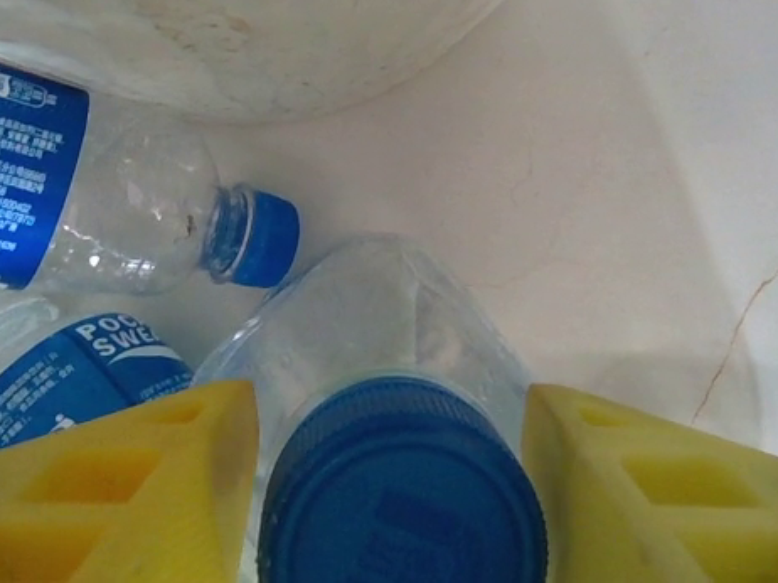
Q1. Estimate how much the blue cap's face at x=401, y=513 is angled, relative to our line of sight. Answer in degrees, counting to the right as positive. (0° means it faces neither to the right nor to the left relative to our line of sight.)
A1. 7

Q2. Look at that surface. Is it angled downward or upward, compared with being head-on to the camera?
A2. downward

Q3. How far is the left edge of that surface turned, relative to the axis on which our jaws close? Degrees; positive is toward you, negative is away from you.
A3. 6

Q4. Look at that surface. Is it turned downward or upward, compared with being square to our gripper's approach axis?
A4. upward

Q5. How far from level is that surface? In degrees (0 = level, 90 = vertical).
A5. 1°

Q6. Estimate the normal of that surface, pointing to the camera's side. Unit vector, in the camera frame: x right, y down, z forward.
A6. [0.10, 0.07, -0.99]

